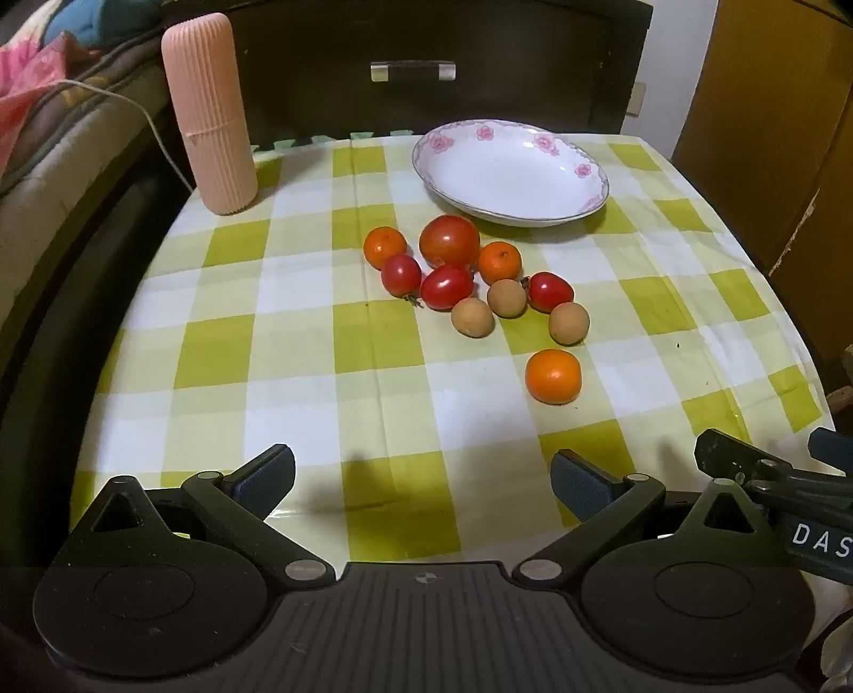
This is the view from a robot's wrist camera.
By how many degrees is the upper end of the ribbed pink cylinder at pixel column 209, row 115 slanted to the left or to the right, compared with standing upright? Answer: right by 2 degrees
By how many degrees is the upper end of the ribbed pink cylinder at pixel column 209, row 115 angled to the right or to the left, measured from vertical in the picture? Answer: left by 13 degrees
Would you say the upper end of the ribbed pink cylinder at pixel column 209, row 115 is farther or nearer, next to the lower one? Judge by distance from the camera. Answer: nearer
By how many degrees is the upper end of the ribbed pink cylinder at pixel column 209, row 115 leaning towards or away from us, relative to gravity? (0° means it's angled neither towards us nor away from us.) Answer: towards by 1 degree
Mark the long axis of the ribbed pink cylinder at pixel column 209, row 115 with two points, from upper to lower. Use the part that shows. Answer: column 190, row 19 and column 236, row 211
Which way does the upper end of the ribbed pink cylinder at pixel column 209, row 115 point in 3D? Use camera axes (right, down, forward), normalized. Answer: (0.06, -0.56, -0.83)
